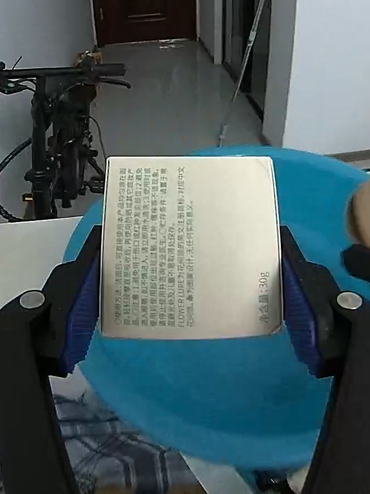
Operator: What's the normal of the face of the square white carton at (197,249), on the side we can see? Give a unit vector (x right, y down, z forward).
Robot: [0.02, -0.09, -1.00]
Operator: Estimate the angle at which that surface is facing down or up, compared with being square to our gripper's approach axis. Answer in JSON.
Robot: {"direction": "up", "degrees": 38}
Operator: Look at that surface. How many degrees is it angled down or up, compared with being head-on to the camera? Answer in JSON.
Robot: {"direction": "up", "degrees": 5}
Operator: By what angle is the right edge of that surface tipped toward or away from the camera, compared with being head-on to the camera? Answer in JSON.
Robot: {"direction": "away", "degrees": 3}
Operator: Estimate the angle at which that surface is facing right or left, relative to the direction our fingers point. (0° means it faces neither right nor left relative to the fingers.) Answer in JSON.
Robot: {"direction": "right", "degrees": 2}
